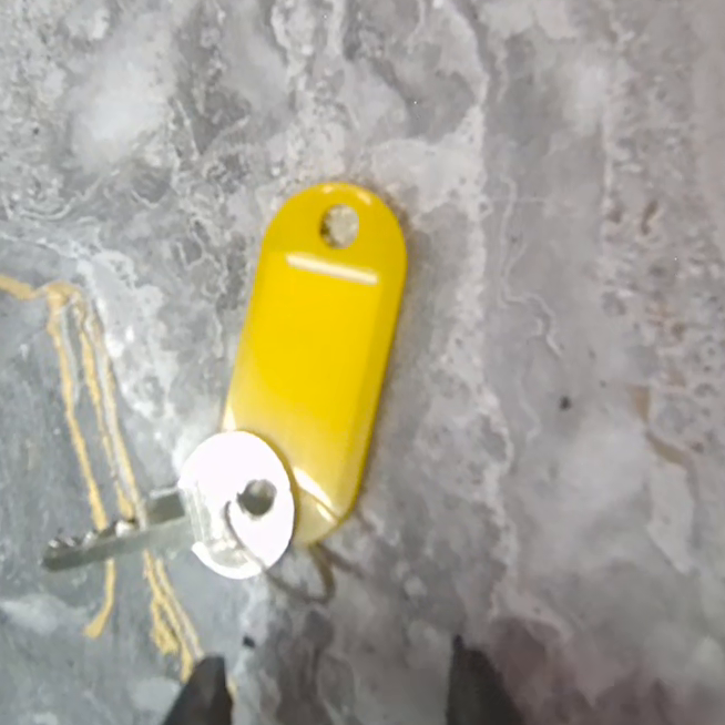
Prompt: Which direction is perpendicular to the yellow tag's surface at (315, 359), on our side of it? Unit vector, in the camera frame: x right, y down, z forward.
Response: [-0.23, 0.00, -0.97]

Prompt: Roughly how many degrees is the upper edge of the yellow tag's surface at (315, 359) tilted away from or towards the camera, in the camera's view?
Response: 0 degrees.

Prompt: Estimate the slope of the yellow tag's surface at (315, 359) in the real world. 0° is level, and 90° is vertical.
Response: 1 degree.

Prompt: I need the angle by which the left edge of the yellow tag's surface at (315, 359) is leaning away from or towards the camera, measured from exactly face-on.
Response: Away by 17 degrees.

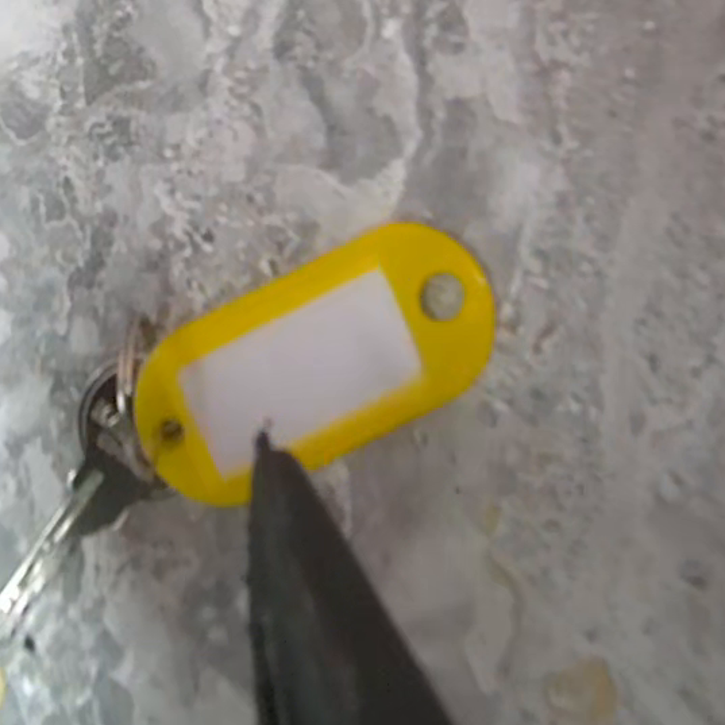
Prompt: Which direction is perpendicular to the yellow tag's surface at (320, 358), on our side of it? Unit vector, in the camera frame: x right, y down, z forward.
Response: [0.16, 0.26, -0.95]

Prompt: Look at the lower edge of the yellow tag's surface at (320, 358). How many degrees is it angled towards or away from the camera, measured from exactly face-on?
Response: Away by 15 degrees.

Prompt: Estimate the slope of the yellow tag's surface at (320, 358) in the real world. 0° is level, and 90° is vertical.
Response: 1 degree.

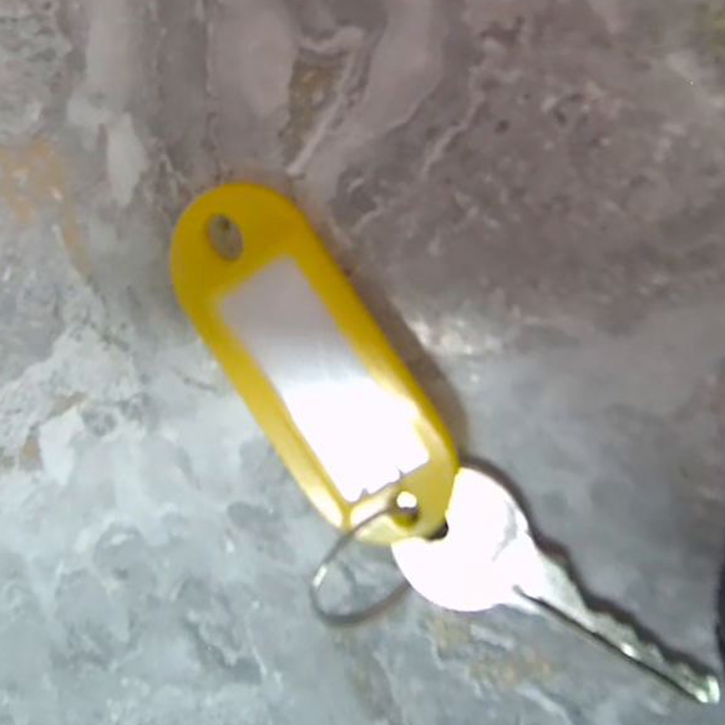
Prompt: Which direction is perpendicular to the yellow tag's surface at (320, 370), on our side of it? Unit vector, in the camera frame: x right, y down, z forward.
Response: [-0.30, 0.51, -0.81]

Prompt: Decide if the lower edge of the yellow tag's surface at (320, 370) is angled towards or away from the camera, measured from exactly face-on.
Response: Away.

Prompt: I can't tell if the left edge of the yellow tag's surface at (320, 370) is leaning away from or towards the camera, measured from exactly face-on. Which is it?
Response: Away.

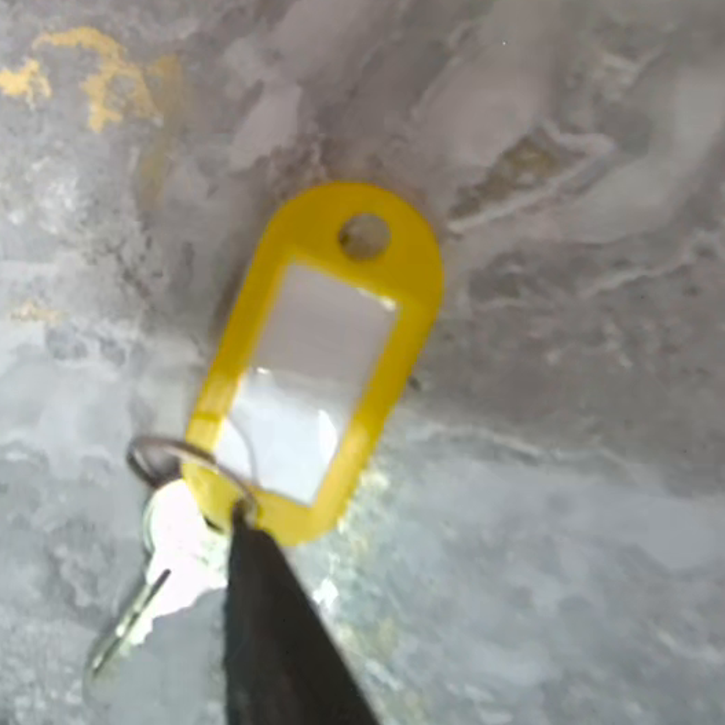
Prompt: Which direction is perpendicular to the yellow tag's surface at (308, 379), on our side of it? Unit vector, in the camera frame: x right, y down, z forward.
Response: [0.02, 0.52, -0.85]

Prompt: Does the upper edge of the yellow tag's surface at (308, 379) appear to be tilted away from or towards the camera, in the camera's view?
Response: Towards.

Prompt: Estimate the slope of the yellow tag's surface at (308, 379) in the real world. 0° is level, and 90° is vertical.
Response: 1 degree.

